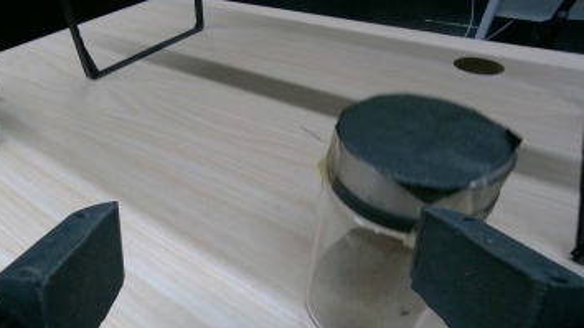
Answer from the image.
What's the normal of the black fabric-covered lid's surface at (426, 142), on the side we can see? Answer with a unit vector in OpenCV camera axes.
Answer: (0.05, -0.78, -0.62)
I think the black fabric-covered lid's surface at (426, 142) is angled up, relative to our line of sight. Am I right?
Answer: Yep.
